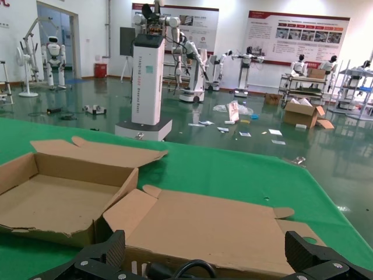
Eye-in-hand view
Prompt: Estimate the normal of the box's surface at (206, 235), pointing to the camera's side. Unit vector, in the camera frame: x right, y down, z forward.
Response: x=0.14, y=-0.98, z=-0.12

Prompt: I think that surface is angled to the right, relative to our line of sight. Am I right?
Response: Yes.

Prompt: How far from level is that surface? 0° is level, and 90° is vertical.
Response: 13°.

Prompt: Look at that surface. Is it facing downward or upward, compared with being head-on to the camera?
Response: Upward.

